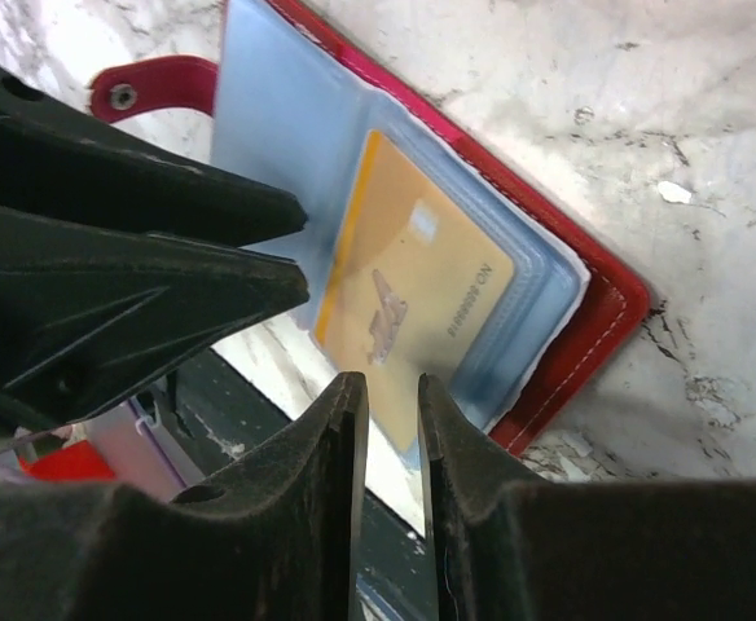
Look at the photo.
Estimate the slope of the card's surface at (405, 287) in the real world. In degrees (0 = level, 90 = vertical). 3 degrees
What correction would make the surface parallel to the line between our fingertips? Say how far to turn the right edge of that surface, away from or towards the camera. Turn it 47 degrees away from the camera
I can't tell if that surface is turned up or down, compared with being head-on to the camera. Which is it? Down
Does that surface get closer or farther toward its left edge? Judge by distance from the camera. Farther
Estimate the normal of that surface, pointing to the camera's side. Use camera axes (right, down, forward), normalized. (-0.77, 0.27, -0.58)
